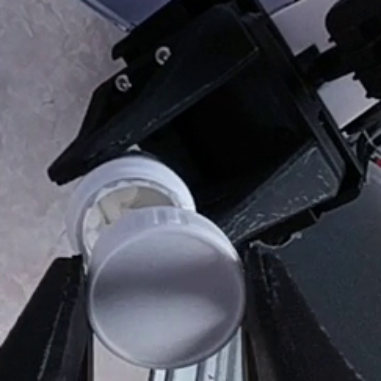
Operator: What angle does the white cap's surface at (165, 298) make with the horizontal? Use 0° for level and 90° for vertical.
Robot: 53°
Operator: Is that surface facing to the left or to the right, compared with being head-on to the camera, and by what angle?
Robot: right by 3°
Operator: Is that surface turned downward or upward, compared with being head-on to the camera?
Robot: down
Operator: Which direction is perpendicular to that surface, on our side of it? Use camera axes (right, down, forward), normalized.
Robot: (0.10, 0.23, -0.97)
